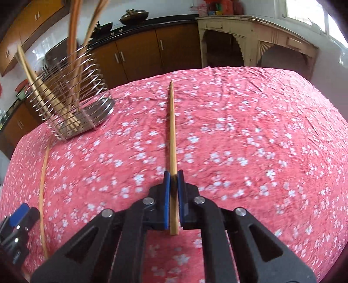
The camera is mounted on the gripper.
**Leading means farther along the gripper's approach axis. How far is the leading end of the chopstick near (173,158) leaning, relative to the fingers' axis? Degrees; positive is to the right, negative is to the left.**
-2

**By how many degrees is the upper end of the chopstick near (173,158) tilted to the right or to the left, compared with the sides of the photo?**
1° left

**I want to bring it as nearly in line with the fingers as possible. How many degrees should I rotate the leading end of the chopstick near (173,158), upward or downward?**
turn it 36° down

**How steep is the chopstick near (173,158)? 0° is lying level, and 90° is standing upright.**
0°

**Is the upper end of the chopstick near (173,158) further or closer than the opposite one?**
further

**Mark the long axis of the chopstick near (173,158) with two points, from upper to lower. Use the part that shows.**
(171,80) and (175,234)

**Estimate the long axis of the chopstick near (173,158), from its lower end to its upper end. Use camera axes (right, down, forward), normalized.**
[-0.02, -0.77, 0.63]

